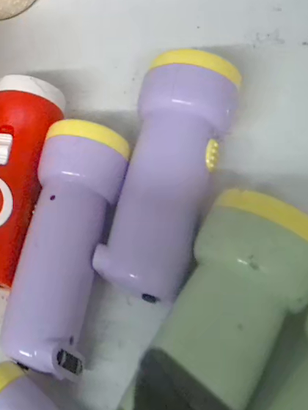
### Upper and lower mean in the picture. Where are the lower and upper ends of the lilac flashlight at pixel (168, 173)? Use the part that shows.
(138, 297) and (197, 50)

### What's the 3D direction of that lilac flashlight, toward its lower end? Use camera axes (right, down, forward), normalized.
(-0.25, 0.92, -0.31)

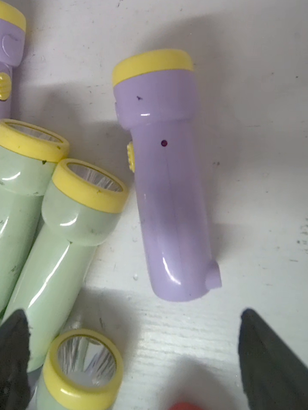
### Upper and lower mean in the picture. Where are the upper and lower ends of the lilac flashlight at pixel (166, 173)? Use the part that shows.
(147, 52) and (186, 300)

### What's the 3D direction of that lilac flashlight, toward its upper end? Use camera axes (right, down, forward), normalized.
(-0.16, -0.97, -0.16)

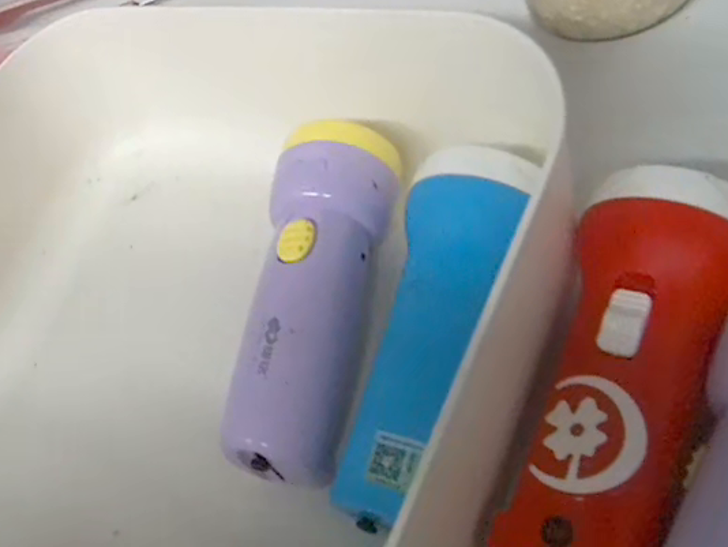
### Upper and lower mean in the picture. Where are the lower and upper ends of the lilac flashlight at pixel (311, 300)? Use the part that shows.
(275, 479) and (347, 121)

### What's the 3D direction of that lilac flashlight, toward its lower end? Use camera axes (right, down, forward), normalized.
(-0.17, 0.89, -0.42)

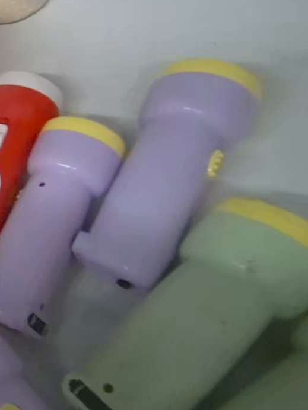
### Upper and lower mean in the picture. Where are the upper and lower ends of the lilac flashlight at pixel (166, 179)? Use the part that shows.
(229, 62) and (111, 281)

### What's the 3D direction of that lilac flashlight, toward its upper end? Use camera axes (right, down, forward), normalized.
(0.39, -0.84, 0.39)

